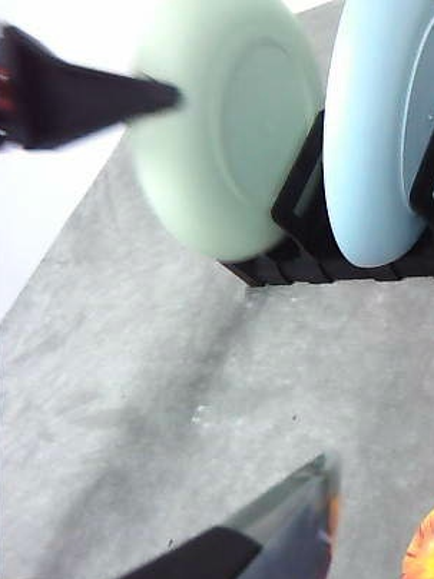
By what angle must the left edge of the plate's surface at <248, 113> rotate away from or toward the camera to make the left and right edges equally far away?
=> turn it away from the camera by 52°
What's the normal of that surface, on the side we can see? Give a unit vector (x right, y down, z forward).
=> [0.76, 0.14, -0.63]
